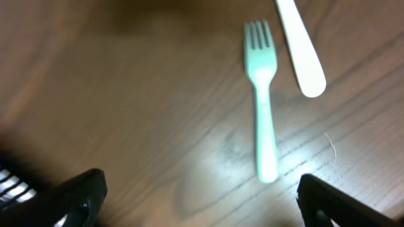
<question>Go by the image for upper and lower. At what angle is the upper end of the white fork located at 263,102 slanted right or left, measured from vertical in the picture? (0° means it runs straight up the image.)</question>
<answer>4° left</answer>
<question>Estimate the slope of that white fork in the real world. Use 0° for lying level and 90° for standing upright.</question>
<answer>2°</answer>
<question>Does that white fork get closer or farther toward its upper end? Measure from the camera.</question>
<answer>closer</answer>
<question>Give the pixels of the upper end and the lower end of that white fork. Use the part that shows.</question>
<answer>257,21 and 268,182</answer>
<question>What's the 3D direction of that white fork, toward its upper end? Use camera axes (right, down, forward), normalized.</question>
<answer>x=-0.16, y=-0.94, z=-0.31</answer>
